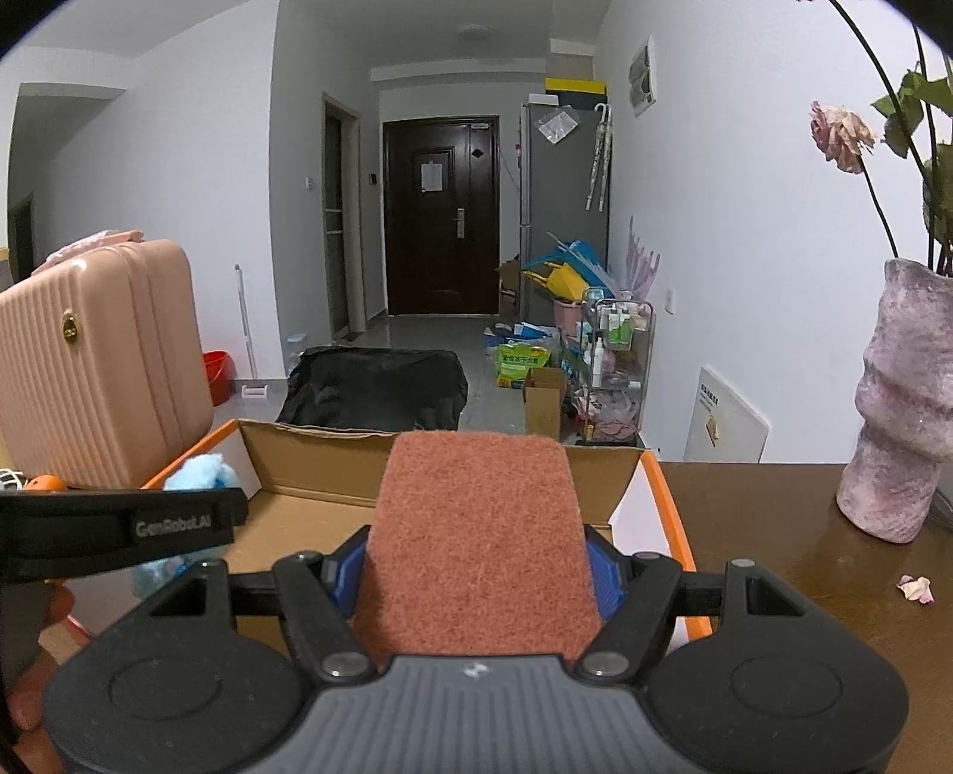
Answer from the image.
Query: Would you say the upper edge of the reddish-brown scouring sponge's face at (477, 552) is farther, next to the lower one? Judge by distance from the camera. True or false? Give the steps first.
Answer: Normal (right, down, forward): (0.05, -0.84, -0.53)
Result: true
